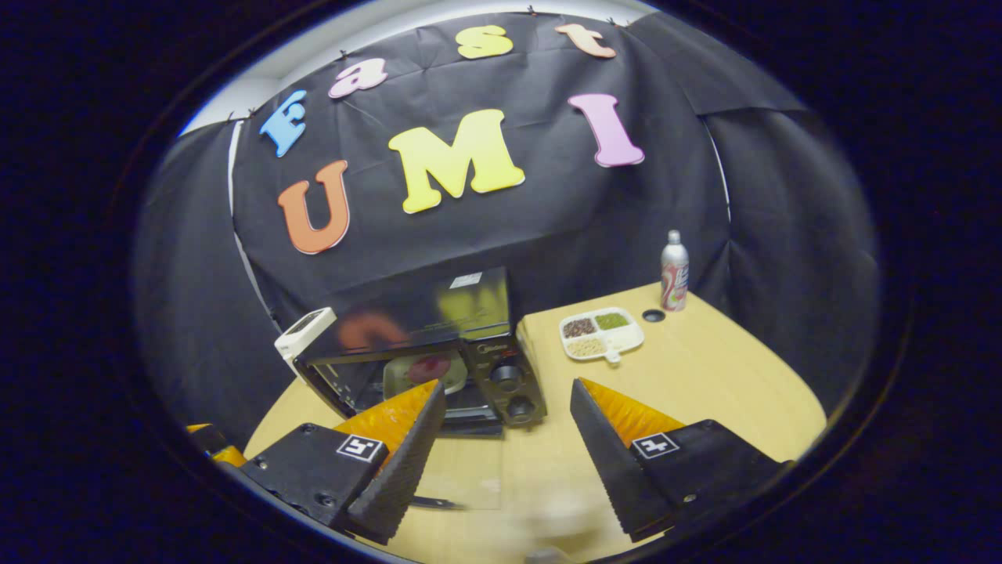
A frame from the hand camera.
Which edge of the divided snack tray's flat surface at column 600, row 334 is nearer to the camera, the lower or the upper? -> the lower edge
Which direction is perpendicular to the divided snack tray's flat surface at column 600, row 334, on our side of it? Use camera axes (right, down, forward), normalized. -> (-0.25, -0.91, -0.33)
